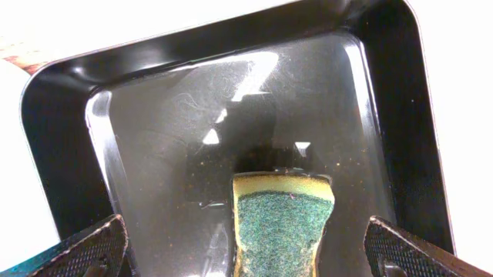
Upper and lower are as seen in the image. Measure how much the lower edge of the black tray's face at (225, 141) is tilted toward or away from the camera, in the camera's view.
Away by 7°.
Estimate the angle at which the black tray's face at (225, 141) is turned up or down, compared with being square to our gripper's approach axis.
Up by 19°.
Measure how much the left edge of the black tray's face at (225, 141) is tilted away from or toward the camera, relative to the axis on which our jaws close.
0°.
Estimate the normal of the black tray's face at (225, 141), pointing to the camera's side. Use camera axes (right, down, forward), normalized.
[0.00, 0.11, -0.99]
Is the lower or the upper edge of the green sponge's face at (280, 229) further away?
Lower.
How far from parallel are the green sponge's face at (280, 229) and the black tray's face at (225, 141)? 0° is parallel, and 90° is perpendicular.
1°.
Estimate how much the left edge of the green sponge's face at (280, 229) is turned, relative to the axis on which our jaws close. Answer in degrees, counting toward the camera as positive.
-2
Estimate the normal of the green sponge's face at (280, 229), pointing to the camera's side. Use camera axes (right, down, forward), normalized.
[-0.03, 0.11, -0.99]
